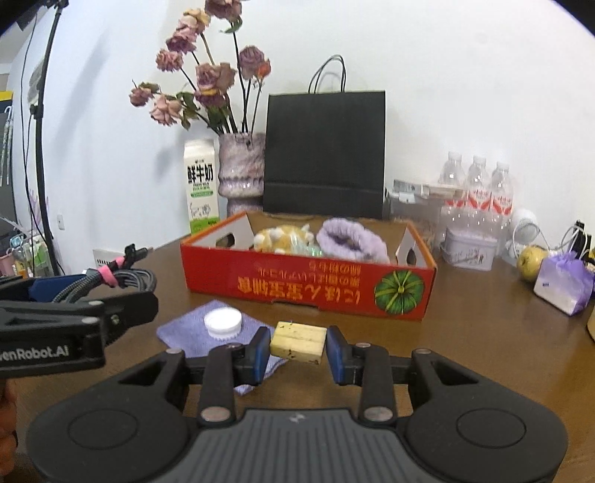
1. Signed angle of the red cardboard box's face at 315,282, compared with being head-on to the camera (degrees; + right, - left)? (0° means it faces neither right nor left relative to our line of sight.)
-12
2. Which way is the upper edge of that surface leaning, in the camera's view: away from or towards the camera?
Towards
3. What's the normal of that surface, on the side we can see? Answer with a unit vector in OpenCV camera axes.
[-0.24, 0.34, -0.91]
